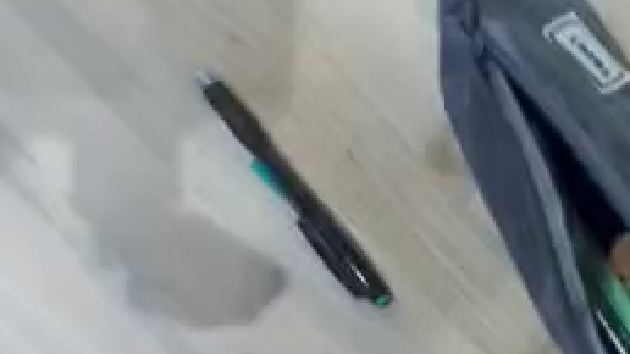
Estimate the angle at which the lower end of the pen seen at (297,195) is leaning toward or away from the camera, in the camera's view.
18° toward
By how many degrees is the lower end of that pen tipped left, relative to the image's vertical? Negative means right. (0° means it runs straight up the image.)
-37
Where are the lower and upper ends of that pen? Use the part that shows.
(383,308) and (202,71)
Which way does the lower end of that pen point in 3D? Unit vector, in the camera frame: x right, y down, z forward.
[0.57, 0.76, -0.31]
